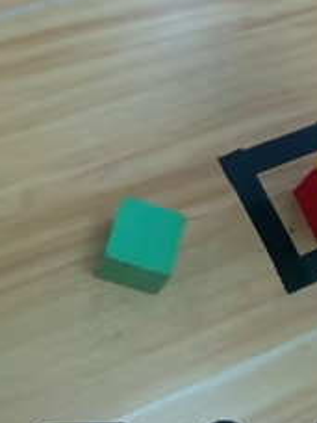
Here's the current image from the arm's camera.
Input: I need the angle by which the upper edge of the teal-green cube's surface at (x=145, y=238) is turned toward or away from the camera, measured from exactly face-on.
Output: away from the camera by 21°
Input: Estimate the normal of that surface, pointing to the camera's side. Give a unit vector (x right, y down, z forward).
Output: [0.19, -0.38, -0.90]
